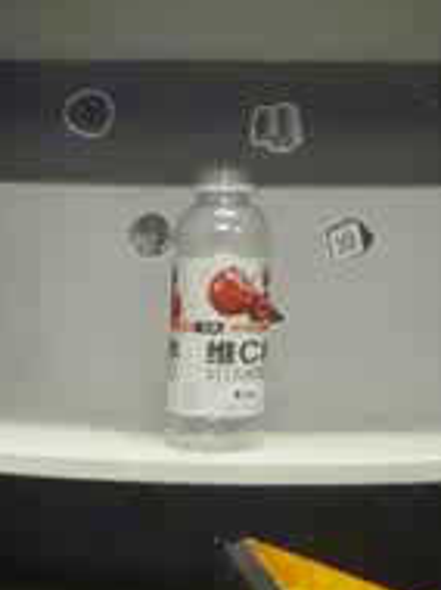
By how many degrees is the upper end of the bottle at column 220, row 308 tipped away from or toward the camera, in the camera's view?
3 deg toward
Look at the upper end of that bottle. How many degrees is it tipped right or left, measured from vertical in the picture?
2 deg right
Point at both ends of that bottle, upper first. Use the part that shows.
column 224, row 166 and column 212, row 449
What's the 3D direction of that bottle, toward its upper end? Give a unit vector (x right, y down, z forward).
x=0.03, y=-1.00, z=-0.04
